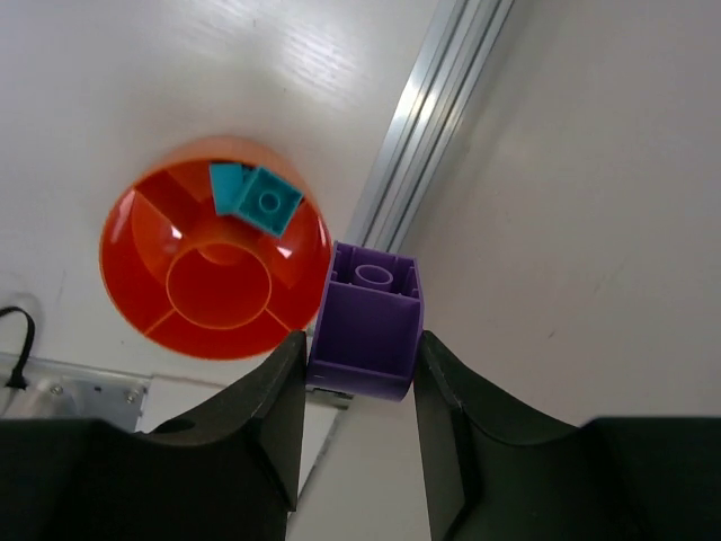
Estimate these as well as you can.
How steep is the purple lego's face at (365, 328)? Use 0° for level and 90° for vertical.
24°

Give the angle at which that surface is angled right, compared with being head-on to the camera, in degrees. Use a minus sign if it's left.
3

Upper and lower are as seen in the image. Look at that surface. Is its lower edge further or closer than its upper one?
Further

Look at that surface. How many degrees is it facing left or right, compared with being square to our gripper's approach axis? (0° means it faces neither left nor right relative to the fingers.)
4° right

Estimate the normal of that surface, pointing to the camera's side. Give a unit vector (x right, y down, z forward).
(0.04, 0.08, -1.00)

